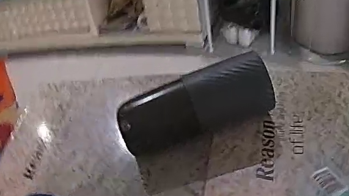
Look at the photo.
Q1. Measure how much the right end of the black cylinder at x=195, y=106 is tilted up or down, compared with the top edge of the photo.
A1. 21 deg up

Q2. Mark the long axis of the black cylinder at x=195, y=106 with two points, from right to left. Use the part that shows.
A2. x=270, y=79 and x=121, y=135

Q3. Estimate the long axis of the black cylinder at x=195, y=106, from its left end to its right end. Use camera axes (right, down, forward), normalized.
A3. x=0.94, y=-0.34, z=-0.03

